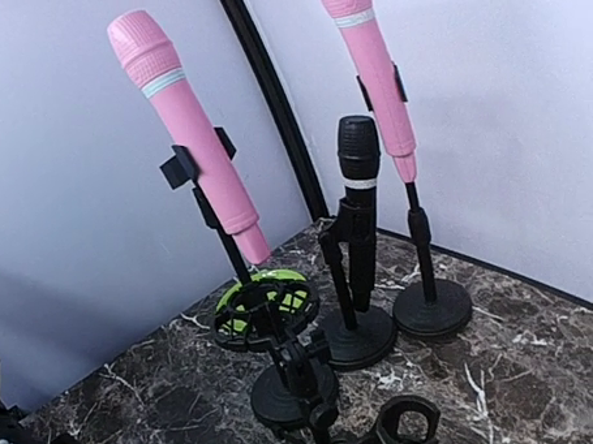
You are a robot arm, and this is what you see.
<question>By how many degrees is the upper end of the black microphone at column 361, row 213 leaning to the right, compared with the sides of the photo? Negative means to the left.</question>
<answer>-2</answer>
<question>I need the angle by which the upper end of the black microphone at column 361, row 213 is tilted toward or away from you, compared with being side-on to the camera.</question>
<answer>27 degrees toward me</answer>
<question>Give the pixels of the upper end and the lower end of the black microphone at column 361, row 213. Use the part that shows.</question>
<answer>column 355, row 116 and column 360, row 311</answer>
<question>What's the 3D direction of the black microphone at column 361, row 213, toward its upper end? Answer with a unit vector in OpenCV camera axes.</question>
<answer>[-0.08, -0.89, -0.44]</answer>
